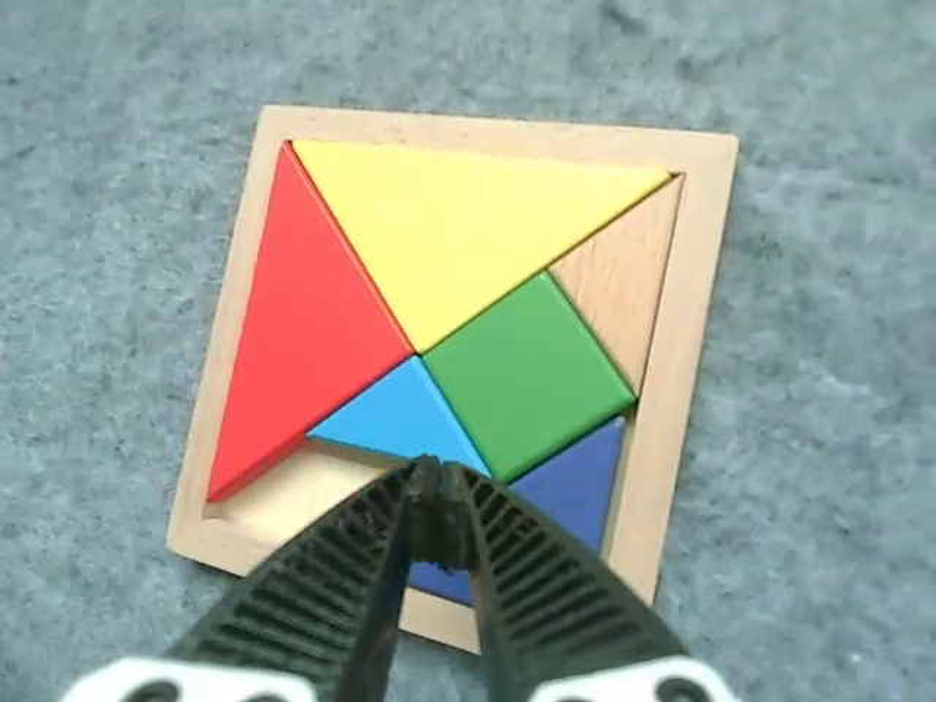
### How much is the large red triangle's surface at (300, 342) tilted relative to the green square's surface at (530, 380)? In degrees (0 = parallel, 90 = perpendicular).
1 deg

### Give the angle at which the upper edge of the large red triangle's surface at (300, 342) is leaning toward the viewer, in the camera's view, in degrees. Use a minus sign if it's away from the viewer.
-8

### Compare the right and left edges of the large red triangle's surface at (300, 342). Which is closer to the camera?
right

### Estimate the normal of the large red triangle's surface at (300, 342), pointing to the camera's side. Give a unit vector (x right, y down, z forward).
(-0.34, -0.11, -0.93)

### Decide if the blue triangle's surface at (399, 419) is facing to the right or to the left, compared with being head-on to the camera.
left

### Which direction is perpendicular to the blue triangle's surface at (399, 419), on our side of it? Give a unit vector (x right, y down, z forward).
(-0.33, -0.08, -0.94)

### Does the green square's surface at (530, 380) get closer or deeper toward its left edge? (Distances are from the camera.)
deeper

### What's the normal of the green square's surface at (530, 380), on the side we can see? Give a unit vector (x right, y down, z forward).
(-0.33, -0.11, -0.94)

